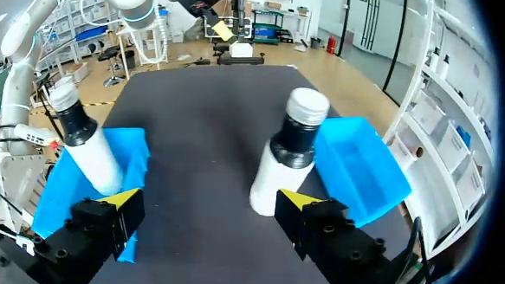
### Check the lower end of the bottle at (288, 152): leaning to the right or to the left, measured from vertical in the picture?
Left

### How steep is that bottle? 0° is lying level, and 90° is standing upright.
81 deg

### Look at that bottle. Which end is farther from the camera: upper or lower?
Lower

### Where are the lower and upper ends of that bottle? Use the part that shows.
(254, 211) and (315, 90)

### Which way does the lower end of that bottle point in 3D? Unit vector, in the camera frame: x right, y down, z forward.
(-0.24, 0.75, 0.62)

